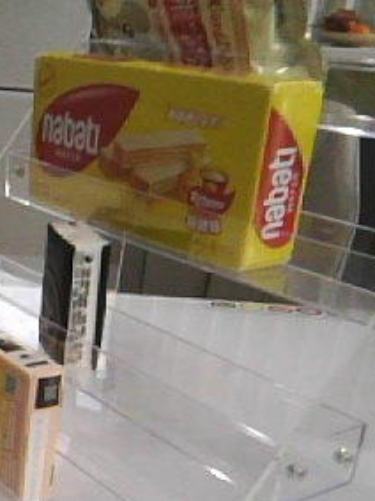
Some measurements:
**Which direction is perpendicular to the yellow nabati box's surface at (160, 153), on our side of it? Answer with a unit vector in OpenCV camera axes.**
(-0.69, 0.12, -0.71)

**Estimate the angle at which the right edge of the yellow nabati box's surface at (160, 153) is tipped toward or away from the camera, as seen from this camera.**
toward the camera by 46°

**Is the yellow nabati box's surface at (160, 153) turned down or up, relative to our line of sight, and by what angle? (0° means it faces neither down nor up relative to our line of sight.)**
down by 5°

